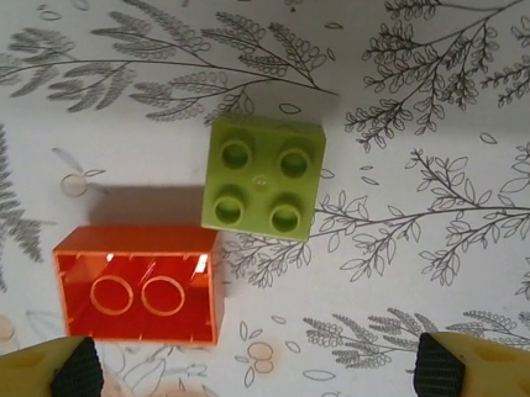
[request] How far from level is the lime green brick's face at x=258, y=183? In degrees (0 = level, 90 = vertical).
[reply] 2°.
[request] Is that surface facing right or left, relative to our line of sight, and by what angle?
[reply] Left by 5°.
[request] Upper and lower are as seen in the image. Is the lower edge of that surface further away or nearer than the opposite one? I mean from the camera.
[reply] Further away.
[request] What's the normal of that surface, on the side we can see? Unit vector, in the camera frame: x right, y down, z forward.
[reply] [-0.07, 0.30, -0.95]
